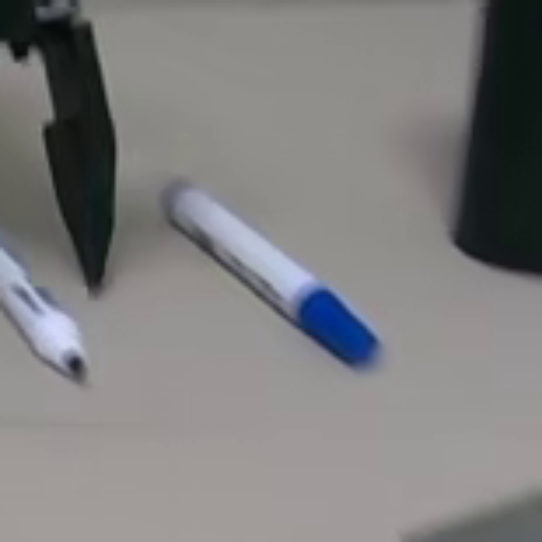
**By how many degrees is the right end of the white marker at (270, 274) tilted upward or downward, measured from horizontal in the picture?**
Down by 38°.

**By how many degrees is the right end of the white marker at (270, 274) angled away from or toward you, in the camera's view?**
Toward by 51°.

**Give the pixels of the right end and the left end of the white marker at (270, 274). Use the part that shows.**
(375, 357) and (165, 192)

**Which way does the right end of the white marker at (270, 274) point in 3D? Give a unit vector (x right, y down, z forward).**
(0.50, 0.39, -0.77)

